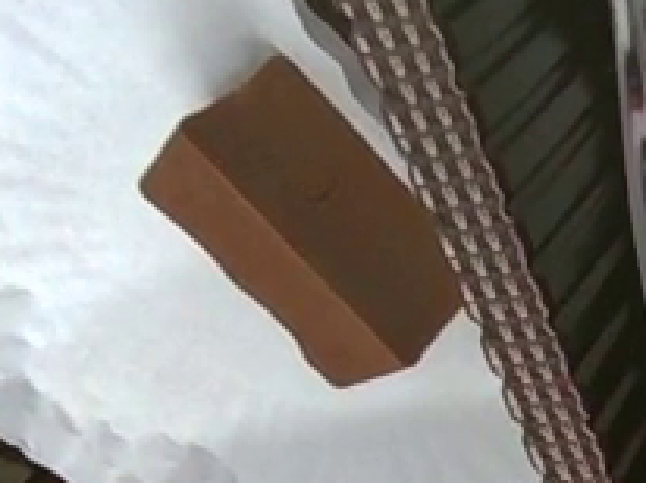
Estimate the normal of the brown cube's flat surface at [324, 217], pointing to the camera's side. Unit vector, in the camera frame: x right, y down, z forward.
x=0.45, y=-0.38, z=-0.81
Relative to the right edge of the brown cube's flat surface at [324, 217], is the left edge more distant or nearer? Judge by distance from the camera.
nearer
